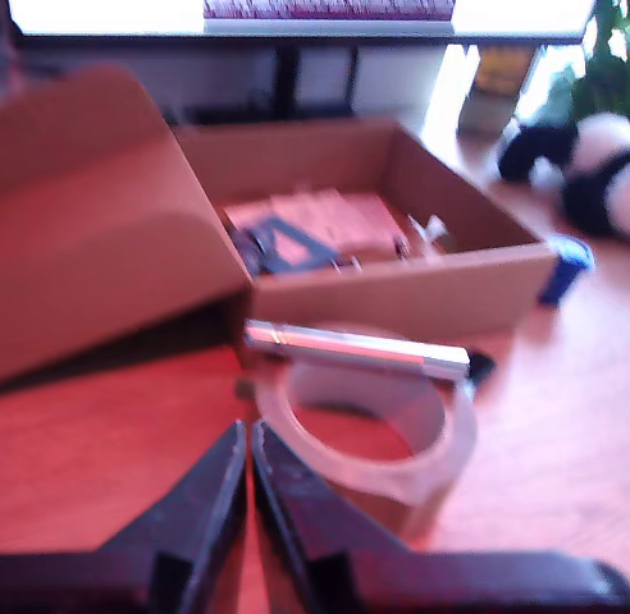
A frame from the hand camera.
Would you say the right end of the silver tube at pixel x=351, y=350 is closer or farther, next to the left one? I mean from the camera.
Farther.

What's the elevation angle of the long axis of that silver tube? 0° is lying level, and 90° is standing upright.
1 degree.

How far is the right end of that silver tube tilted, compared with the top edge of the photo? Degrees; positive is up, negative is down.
-8

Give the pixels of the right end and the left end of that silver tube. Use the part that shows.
x=469, y=366 and x=244, y=335

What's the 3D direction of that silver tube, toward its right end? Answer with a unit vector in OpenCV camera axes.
(0.99, 0.14, 0.08)

